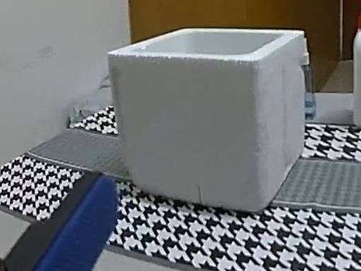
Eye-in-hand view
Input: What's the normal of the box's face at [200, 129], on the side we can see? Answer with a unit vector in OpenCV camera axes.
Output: (-0.48, 0.36, -0.80)
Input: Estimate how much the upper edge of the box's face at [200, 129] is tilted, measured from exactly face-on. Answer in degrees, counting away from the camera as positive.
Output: -23
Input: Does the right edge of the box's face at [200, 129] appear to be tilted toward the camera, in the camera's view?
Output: Yes.
